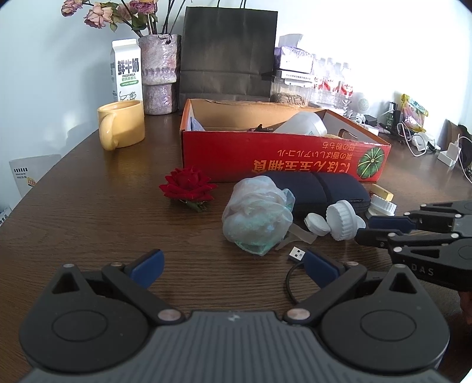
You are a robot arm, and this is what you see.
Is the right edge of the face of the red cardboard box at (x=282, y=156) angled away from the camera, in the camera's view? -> yes
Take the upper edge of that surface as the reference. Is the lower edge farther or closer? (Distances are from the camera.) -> farther
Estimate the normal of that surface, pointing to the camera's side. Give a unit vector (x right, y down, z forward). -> [0.16, 0.59, -0.79]
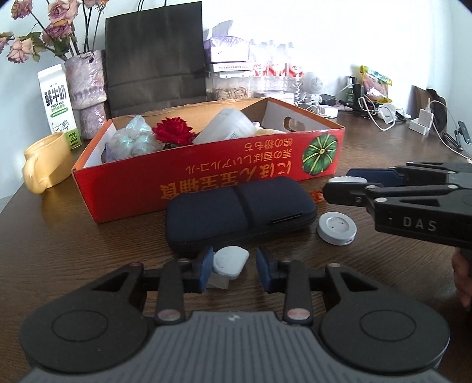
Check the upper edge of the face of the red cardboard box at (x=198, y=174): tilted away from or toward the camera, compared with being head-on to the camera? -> toward
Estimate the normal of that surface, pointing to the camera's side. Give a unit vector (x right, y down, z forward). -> [0.33, 0.57, -0.75]
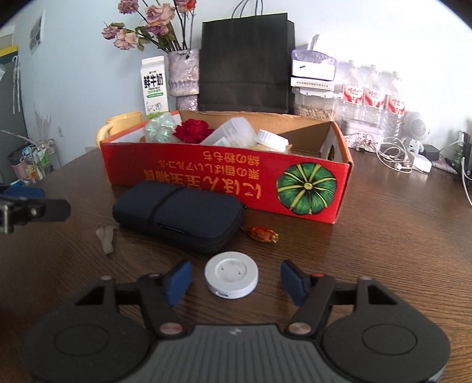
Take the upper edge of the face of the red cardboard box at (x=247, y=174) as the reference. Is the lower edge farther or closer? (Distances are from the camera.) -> farther
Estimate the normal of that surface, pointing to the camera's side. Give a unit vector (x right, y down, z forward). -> [-0.32, 0.51, -0.80]
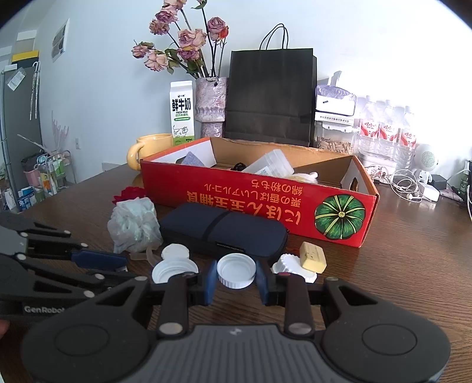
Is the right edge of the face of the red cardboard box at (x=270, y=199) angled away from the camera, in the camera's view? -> no
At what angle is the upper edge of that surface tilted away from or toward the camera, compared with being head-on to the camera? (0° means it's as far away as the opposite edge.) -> toward by 26°
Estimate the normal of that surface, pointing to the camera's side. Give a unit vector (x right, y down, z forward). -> [-0.37, 0.39, -0.84]
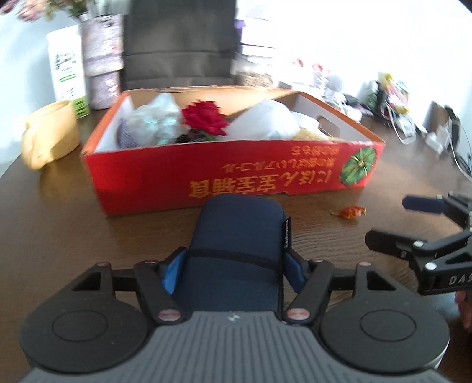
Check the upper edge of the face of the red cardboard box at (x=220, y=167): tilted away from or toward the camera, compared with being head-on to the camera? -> toward
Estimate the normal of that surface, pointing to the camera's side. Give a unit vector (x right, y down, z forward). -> [0.27, 0.66, -0.70]
